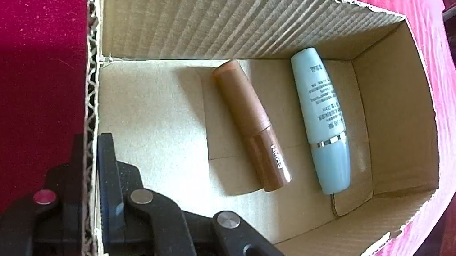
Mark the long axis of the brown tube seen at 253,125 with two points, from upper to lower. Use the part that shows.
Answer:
223,64 and 278,188
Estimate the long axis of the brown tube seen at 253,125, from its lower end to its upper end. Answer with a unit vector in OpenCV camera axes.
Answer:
(-0.44, -0.90, -0.05)
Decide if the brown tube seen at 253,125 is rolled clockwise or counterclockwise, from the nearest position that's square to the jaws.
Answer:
CCW.
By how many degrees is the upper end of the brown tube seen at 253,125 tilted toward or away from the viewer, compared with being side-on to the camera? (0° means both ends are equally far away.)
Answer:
Toward by 5°.
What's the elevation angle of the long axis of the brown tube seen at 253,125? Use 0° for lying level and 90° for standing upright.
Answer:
0°.
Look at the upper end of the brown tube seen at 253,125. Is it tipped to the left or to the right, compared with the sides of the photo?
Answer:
Left.
